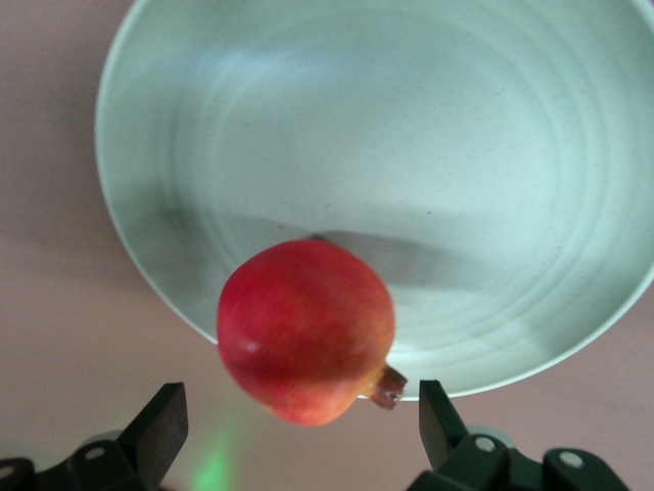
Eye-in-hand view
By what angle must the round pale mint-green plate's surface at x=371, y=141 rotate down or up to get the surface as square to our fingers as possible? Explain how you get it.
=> Normal (right, down, forward): [-0.19, 0.60, -0.78]
Fingers: [0.00, -0.11, 0.99]
Result: turn it up by 31°
